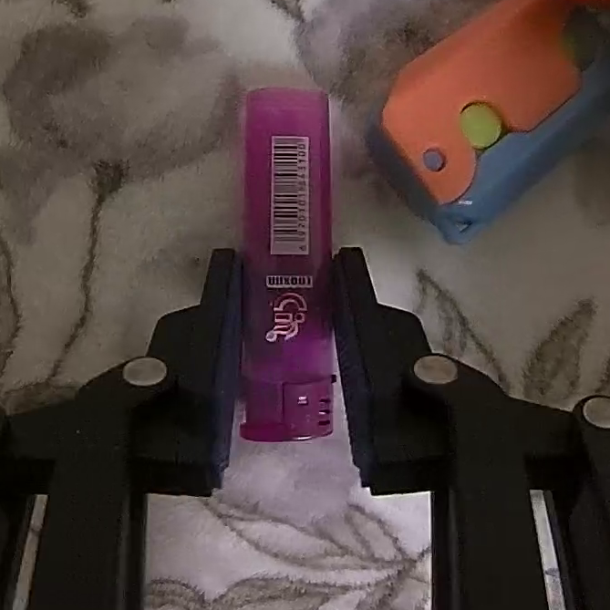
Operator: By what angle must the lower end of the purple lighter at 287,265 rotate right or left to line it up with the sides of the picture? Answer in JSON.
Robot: {"turn": "right", "degrees": 1}
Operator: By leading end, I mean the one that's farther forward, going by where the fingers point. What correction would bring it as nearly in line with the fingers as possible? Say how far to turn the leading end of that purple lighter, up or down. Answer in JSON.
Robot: {"turn": "down", "degrees": 62}
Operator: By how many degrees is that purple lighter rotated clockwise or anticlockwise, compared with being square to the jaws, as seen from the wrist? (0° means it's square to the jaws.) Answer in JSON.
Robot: {"direction": "none", "degrees": 0}
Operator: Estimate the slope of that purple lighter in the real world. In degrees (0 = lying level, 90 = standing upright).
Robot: 4 degrees
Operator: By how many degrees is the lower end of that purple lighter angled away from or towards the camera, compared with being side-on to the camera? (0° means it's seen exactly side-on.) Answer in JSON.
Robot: {"direction": "away", "degrees": 2}
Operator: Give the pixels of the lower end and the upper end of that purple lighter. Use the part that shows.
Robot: 285,441 and 289,88
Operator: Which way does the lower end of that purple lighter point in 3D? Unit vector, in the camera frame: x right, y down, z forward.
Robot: x=-0.01, y=0.99, z=0.11
